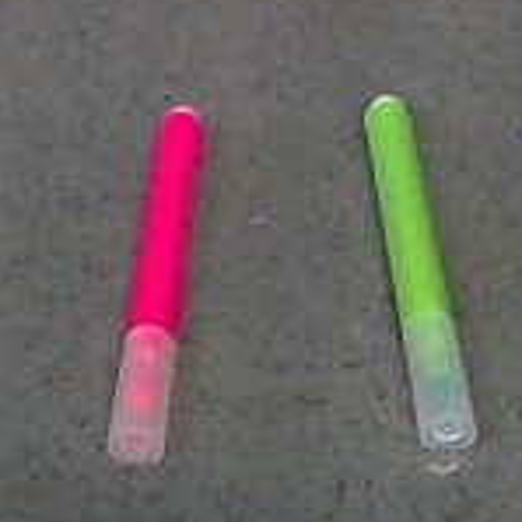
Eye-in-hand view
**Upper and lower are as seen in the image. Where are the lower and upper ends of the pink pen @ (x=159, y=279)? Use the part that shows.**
(x=134, y=464) and (x=183, y=106)

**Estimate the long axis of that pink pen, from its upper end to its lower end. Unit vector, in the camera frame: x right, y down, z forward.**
[-0.05, 0.73, -0.68]

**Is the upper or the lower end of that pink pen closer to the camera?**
Lower.

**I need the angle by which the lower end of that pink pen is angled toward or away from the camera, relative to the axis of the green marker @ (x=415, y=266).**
1 deg away.

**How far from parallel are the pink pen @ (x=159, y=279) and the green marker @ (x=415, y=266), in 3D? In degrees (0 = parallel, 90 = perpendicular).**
6 deg.

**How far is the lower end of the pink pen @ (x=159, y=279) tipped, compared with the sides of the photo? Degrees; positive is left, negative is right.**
8

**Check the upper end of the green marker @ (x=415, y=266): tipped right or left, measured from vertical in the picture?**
Left.

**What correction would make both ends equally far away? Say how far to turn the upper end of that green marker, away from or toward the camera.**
Turn it 43 deg toward the camera.

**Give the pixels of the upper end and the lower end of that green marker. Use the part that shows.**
(x=382, y=96) and (x=451, y=448)

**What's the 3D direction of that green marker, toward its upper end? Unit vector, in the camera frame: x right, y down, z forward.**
[-0.05, -0.73, 0.68]

